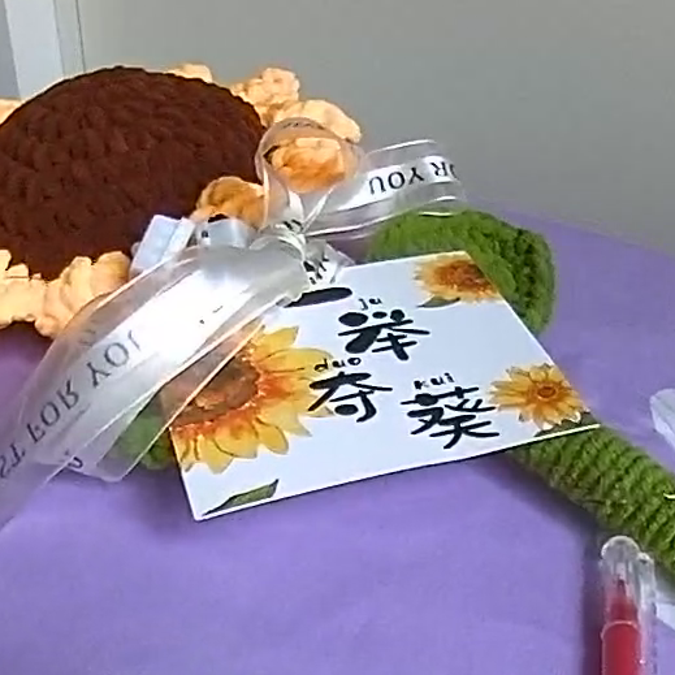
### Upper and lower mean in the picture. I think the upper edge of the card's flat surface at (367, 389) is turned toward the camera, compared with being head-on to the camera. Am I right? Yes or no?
No

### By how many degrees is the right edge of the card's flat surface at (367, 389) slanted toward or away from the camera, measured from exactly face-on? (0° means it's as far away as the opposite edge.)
Away by 3 deg

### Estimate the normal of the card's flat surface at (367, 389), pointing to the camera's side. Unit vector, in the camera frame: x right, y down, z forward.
(0.00, -0.77, -0.63)

